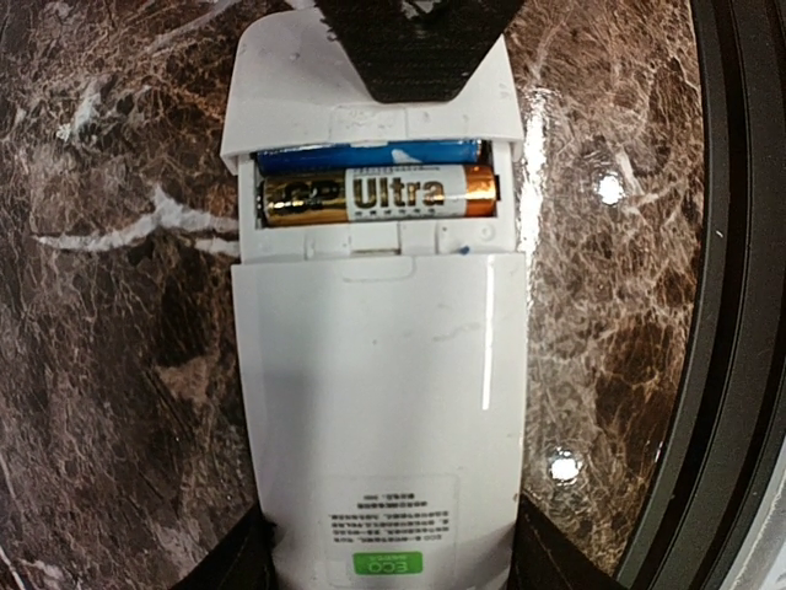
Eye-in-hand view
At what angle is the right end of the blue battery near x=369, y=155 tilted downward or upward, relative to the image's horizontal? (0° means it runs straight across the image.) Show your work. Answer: Ends: right x=482, y=152; left x=257, y=164
Result: Up by 3°.
